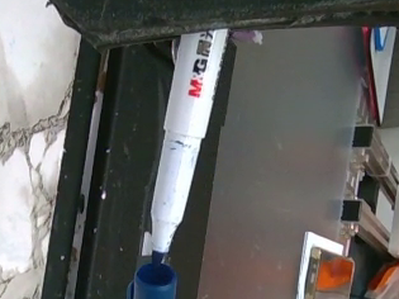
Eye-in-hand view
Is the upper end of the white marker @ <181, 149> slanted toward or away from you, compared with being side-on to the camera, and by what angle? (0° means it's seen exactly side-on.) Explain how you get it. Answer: Ends: upper <208, 25>; lower <156, 260>
Axis, lower to upper (right, down, forward): (0.23, -0.97, -0.10)
Result: Toward by 6 degrees
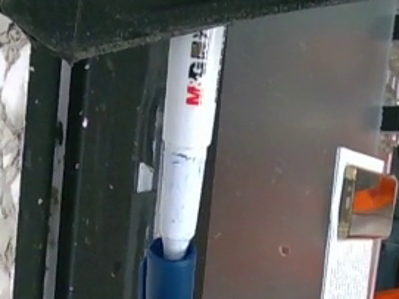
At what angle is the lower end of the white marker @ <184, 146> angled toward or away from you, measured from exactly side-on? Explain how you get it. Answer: Ends: lower <172, 260>; upper <198, 25>
Axis, upper to lower (right, down, forward): (-0.12, 0.94, 0.33)
Result: Away by 20 degrees
